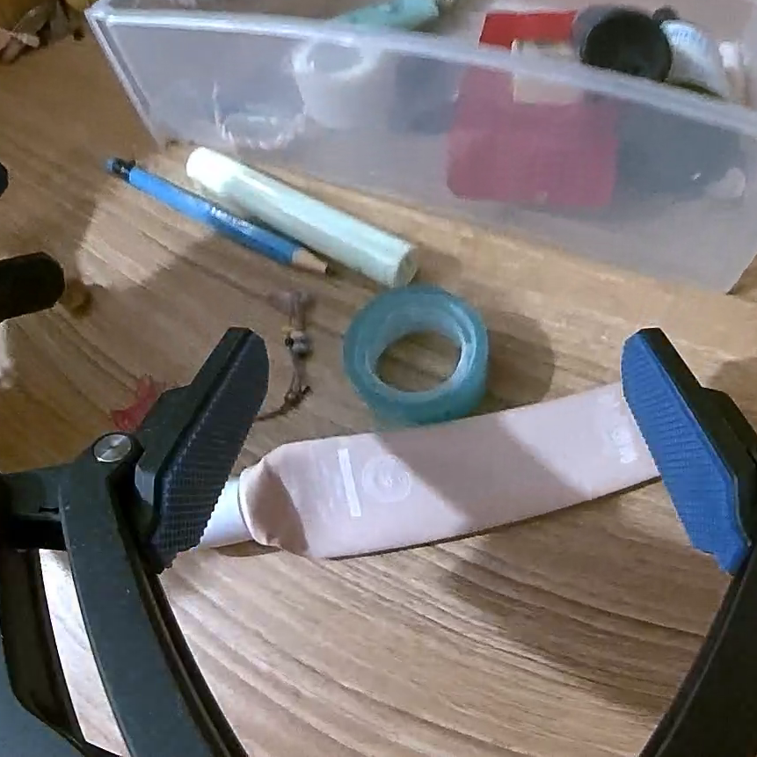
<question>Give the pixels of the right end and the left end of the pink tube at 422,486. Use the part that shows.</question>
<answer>645,429 and 195,510</answer>
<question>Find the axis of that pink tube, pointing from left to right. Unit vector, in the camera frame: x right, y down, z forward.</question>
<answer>[0.98, -0.18, -0.07]</answer>
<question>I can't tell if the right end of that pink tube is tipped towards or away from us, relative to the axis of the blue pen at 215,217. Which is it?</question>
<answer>Away</answer>
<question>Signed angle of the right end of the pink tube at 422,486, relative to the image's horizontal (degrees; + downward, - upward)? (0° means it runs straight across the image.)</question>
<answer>-10</answer>
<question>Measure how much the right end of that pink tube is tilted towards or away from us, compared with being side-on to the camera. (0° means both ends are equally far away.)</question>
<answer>2° towards</answer>
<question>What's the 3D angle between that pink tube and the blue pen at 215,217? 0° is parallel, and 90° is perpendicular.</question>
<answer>39°</answer>
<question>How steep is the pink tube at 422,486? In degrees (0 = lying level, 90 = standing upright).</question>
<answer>4°</answer>
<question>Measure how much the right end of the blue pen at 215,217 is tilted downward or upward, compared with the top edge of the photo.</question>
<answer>27° down</answer>
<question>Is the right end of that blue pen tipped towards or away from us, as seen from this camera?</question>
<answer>Towards</answer>
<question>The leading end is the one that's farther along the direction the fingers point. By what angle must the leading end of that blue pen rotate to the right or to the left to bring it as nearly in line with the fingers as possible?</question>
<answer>Turn it 63° right</answer>
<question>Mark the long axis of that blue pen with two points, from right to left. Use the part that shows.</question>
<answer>326,270 and 107,161</answer>
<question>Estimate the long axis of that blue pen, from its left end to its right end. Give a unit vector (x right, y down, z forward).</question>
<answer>[0.84, 0.42, -0.35]</answer>
